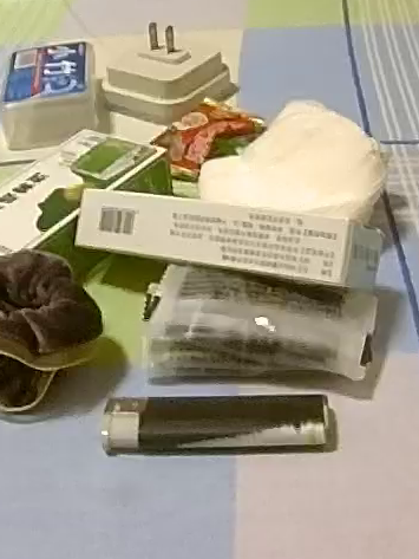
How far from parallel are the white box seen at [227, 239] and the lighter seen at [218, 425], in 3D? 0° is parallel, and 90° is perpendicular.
26 degrees
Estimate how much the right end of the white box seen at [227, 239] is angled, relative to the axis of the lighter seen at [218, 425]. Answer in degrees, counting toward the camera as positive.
24
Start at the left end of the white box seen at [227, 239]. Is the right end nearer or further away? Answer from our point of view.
Nearer
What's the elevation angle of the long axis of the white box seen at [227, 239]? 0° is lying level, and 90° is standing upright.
6 degrees
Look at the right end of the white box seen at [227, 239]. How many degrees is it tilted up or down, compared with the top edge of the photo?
Down by 9 degrees
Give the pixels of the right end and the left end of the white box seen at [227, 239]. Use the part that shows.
[380, 265] and [75, 216]
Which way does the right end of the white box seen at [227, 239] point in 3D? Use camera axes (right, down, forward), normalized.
[0.87, 0.16, -0.47]
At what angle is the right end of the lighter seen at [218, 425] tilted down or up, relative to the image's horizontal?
Up by 1 degree
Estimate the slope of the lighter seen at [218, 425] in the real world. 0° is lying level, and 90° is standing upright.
1 degree
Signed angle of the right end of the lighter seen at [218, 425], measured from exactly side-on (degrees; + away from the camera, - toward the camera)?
-4
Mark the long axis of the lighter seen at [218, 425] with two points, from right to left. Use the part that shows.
[336, 423] and [100, 426]
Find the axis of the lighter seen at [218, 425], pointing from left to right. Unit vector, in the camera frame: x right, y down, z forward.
[1.00, -0.03, -0.08]
